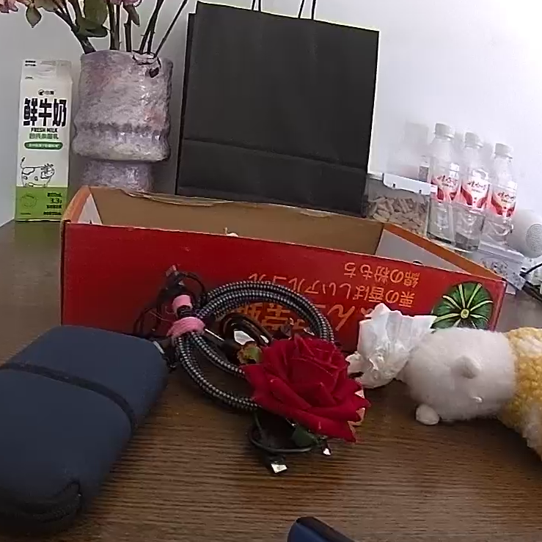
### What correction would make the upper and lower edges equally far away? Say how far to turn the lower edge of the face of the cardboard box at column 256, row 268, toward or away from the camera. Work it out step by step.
Normal (right, down, forward): x=0.24, y=0.31, z=-0.92
Result: turn it toward the camera by 18°

